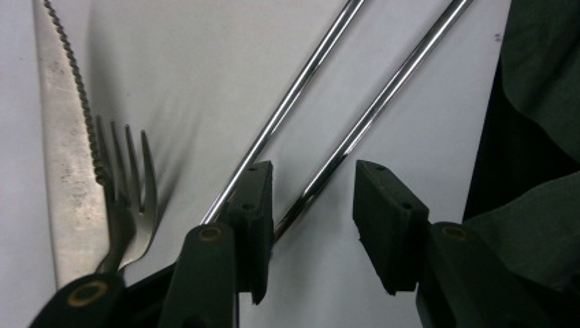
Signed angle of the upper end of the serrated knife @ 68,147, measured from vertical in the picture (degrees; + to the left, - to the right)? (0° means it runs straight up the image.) 7
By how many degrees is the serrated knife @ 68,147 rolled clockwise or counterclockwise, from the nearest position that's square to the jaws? CCW by 4°
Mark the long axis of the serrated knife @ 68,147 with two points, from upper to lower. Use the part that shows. 49,1 and 84,280
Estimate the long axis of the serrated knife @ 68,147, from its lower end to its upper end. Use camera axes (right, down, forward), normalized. (-0.06, -0.99, -0.08)
